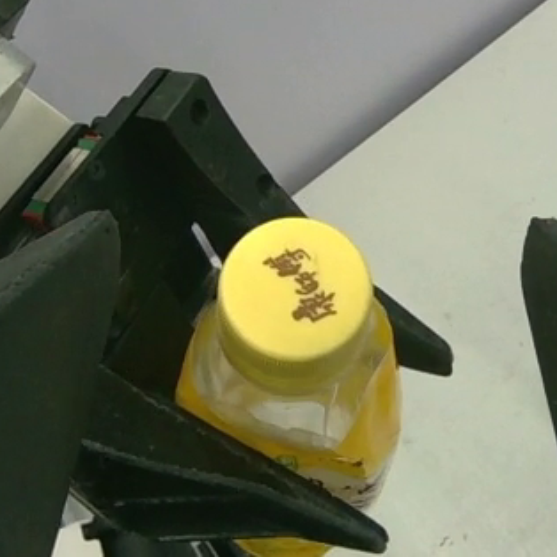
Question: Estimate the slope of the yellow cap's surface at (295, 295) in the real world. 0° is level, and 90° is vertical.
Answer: 18 degrees

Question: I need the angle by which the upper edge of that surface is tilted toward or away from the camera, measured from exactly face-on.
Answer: away by 19 degrees

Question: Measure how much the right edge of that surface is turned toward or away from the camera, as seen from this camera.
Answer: toward by 1 degree

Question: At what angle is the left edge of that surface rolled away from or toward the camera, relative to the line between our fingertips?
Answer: toward by 1 degree

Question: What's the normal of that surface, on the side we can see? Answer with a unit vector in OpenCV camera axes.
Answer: (-0.04, -0.35, -0.94)

